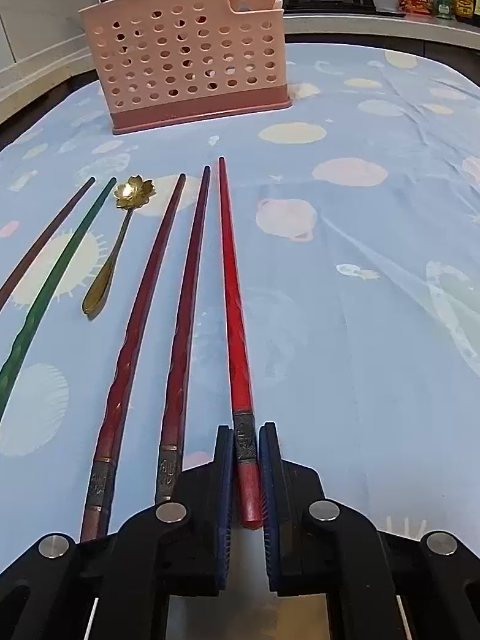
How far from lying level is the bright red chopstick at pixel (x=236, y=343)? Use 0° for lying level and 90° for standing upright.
1°.
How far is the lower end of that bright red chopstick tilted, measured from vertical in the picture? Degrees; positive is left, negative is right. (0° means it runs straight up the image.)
-5
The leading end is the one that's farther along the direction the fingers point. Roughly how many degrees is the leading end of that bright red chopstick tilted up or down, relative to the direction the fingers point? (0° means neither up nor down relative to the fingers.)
Up by 37°.
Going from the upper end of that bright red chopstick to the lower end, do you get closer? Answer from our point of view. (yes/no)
Yes.
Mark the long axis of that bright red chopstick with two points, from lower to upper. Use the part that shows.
(x=254, y=529) and (x=221, y=157)
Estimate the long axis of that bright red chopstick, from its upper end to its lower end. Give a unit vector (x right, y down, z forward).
x=0.07, y=0.74, z=-0.66
